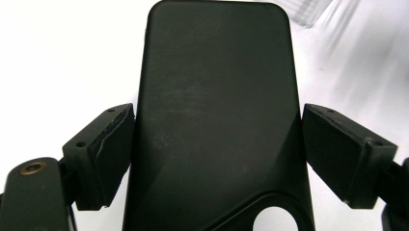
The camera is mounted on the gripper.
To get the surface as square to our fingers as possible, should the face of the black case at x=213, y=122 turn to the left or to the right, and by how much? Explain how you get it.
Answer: Normal (right, down, forward): (0.04, -0.27, -0.96)
Fingers: (0.00, -0.30, 0.95)
Result: Turn it to the left by 3°.
